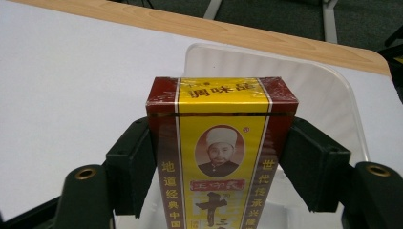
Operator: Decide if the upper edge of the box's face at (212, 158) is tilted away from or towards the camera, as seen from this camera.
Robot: Towards
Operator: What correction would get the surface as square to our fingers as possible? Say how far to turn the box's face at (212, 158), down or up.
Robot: Turn it 11° up
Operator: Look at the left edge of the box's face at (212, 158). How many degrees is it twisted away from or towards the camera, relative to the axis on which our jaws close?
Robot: 0°
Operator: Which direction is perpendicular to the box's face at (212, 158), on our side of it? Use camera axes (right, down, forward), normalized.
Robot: x=0.01, y=0.48, z=-0.88
